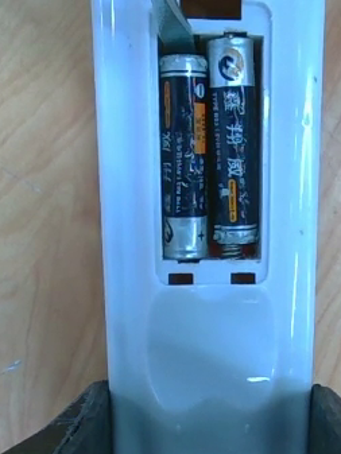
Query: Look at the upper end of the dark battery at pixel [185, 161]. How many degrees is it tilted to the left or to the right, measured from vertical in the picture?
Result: Left by 1 deg
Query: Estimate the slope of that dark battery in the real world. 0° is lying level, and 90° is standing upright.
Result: 1 deg
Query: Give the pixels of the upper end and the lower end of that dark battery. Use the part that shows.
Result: [183, 54] and [187, 259]
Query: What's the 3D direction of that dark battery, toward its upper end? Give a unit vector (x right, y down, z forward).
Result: (-0.02, -1.00, -0.04)
